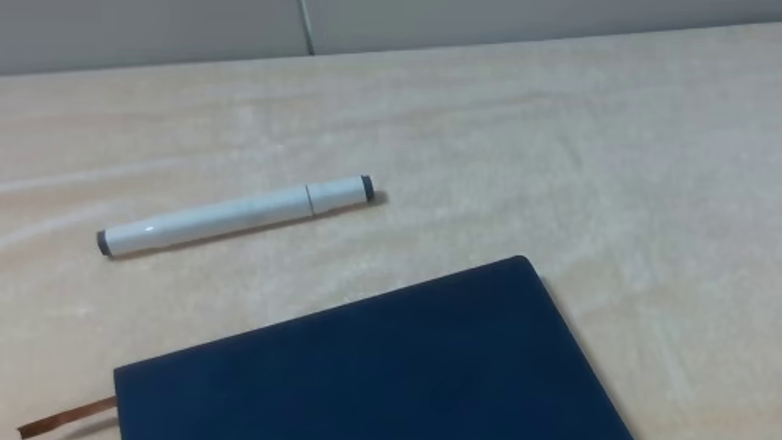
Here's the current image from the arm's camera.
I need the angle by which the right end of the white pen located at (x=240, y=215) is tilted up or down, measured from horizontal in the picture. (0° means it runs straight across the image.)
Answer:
12° up.
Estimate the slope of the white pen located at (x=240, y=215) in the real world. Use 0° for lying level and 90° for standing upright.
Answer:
0°.
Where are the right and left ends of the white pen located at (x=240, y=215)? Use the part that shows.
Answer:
(x=372, y=187) and (x=98, y=245)
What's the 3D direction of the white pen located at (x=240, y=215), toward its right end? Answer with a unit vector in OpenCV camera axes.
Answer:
x=0.97, y=-0.22, z=0.09
